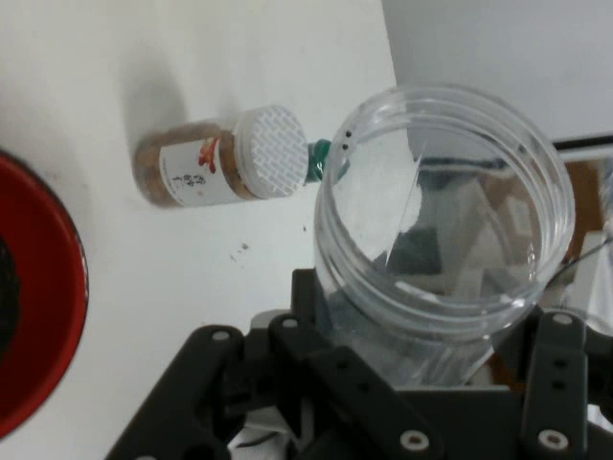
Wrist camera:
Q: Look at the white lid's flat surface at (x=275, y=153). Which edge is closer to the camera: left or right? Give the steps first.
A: Normal (right, down, forward): x=0.81, y=-0.04, z=-0.59
Result: Left
